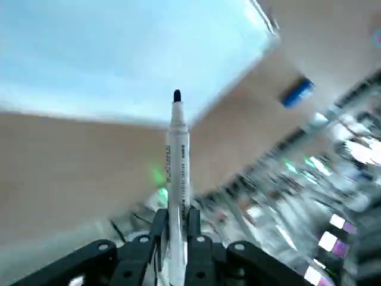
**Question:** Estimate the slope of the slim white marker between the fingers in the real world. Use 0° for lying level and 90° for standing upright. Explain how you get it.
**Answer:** Ends: upper column 177, row 90; lower column 178, row 285
Axis, lower to upper (right, down, forward): [0.00, -1.00, 0.00]
Up: [0.49, 0.79, -0.37]
Result: 52 degrees

